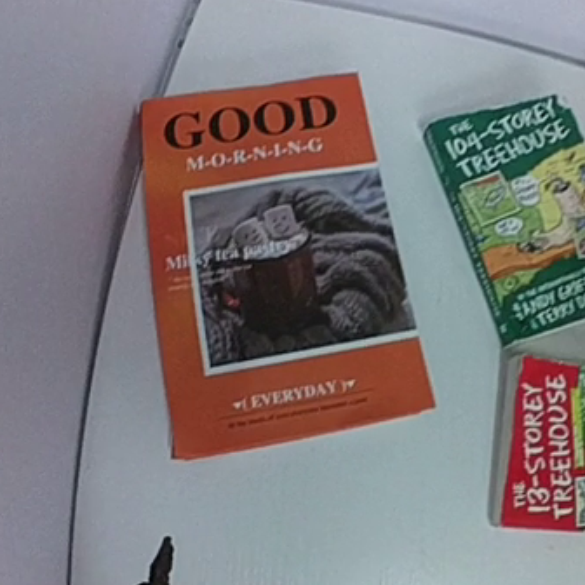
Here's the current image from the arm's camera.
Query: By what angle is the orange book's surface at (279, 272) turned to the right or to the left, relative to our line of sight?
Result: left by 1°
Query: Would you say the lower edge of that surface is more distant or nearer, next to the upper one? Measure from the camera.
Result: nearer
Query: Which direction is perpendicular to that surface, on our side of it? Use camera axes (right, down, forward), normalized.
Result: (0.00, -0.31, -0.95)
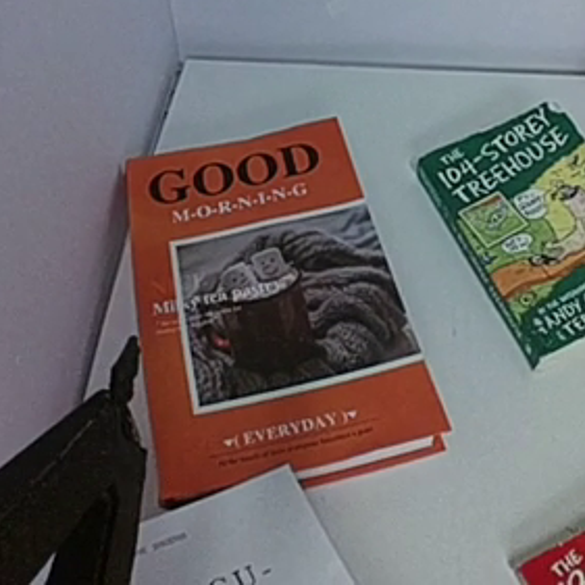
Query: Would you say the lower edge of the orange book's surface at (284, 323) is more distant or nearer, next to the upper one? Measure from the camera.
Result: nearer
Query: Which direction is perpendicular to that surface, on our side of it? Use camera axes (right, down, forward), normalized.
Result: (-0.12, -0.52, -0.84)
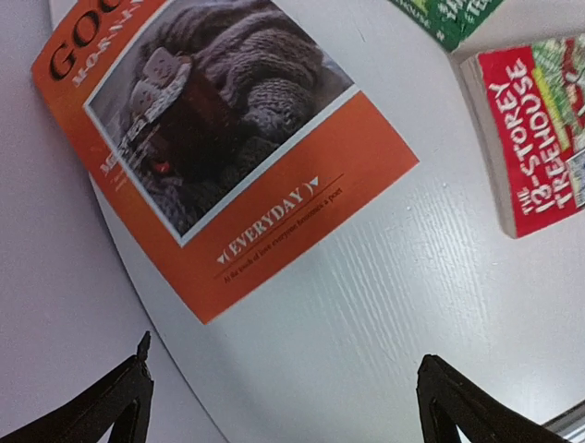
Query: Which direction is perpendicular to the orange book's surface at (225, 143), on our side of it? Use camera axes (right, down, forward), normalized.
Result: (-0.18, 0.21, -0.96)
